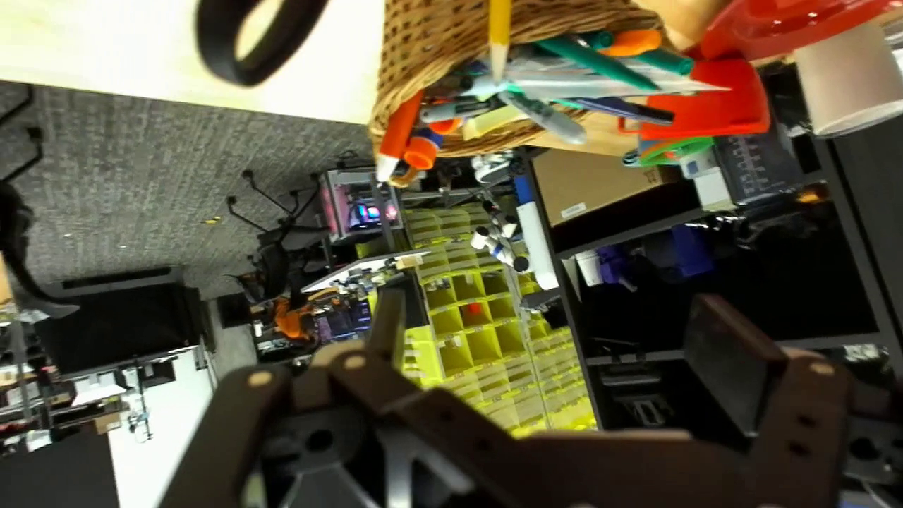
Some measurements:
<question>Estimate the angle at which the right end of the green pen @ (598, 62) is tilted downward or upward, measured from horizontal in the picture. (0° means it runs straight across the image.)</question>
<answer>Downward by 24 deg</answer>
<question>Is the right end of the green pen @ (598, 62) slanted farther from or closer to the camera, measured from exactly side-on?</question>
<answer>Closer to the camera</answer>
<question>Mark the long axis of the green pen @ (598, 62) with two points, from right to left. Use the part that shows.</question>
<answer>(659, 89) and (538, 36)</answer>
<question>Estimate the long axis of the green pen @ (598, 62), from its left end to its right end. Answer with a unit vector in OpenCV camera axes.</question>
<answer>x=0.64, y=0.55, z=-0.53</answer>
